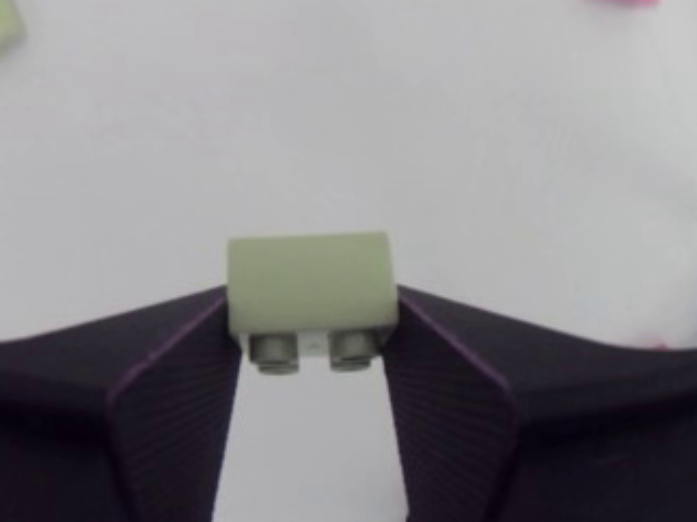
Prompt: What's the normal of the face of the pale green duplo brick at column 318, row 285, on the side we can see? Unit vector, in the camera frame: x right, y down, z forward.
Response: (0.09, -0.07, -0.99)

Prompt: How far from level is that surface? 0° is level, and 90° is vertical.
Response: 31 degrees

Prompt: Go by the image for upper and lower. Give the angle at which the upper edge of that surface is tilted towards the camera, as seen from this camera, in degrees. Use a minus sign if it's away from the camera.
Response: -1

